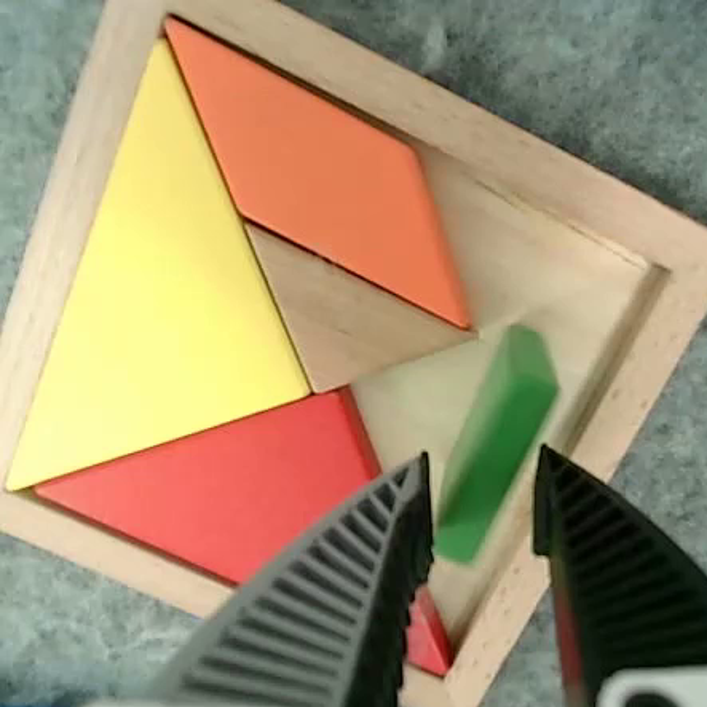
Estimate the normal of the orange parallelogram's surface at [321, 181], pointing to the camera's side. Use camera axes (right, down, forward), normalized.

[-0.20, 0.17, -0.97]

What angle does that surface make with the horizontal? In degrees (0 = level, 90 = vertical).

3 degrees.

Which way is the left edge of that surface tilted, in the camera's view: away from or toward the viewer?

Away from the viewer.

